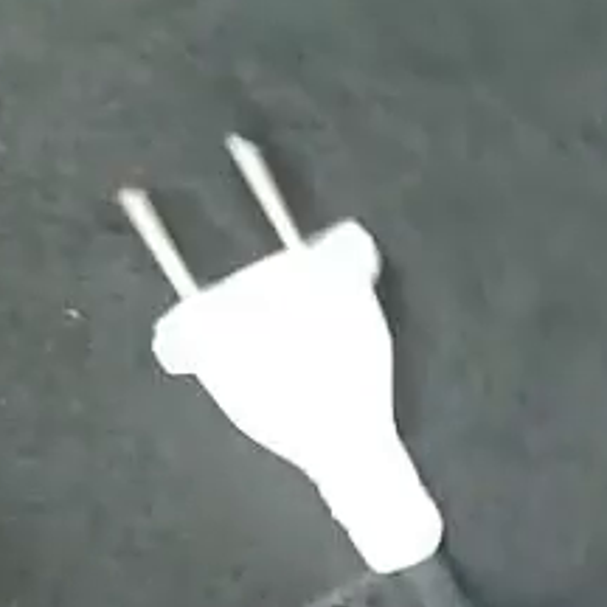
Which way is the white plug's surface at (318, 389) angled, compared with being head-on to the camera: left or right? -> Left.
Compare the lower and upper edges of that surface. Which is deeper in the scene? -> Lower.
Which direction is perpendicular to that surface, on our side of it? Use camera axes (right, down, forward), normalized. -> x=-0.21, y=0.35, z=-0.91
